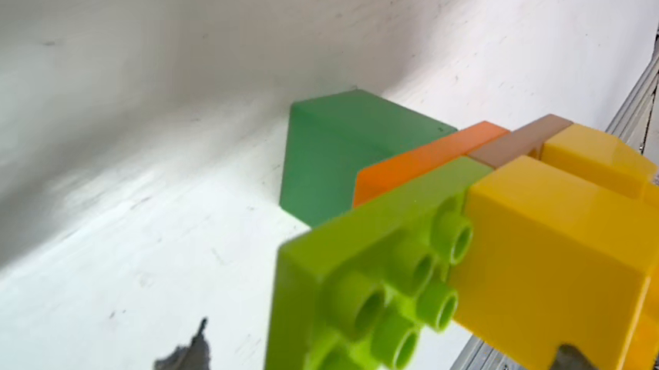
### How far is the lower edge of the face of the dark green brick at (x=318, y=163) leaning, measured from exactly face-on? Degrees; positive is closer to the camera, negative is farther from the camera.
-19

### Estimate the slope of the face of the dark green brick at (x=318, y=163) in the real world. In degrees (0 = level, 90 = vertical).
81 deg.

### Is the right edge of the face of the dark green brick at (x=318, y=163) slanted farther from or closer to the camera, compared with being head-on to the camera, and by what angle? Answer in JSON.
{"direction": "closer", "degrees": 36}

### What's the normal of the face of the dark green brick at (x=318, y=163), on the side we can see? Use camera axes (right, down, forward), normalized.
[-0.55, 0.31, -0.78]

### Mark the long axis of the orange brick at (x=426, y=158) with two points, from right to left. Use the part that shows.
(x=505, y=124) and (x=348, y=192)

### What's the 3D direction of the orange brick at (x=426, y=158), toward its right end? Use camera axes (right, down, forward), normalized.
[0.79, -0.29, 0.54]

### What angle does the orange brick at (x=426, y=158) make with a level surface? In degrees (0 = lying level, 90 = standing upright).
9 deg.

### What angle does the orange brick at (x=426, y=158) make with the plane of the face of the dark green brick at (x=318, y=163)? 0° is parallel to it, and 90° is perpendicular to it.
71 deg.

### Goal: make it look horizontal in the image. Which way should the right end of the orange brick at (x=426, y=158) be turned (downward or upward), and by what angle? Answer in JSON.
{"turn": "down", "degrees": 23}

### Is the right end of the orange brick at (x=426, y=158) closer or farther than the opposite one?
Farther.

